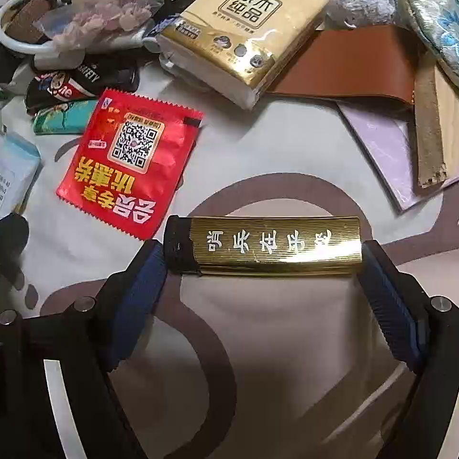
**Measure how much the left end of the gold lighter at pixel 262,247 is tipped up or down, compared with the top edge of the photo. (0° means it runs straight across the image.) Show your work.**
Ends: left 163,243; right 361,245
Result: Up by 1°

